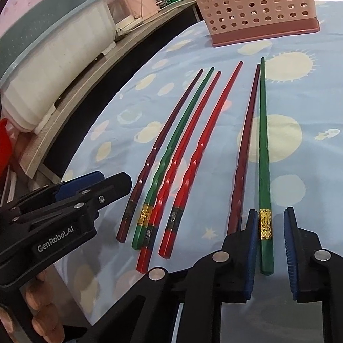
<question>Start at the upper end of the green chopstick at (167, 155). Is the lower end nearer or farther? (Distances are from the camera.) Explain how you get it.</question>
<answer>Ends: lower (135, 249); upper (213, 67)
Axis, upper to lower (right, down, forward): (-0.34, 0.85, -0.40)
Result: nearer</answer>
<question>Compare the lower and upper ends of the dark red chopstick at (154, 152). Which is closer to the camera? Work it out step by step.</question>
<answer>Ends: lower (120, 242); upper (202, 69)
Axis, upper to lower (right, down, forward): (-0.36, 0.85, -0.39)
Result: lower</answer>
